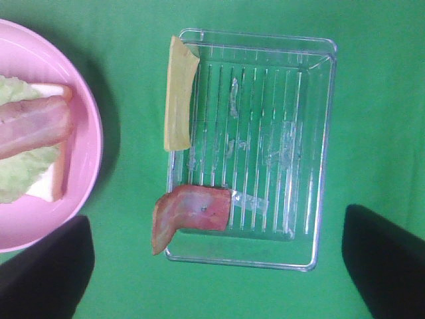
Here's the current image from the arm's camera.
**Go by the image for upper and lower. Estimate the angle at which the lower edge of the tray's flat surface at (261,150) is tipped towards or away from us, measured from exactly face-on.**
5° away

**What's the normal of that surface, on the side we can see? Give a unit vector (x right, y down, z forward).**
[0.02, 0.12, -0.99]

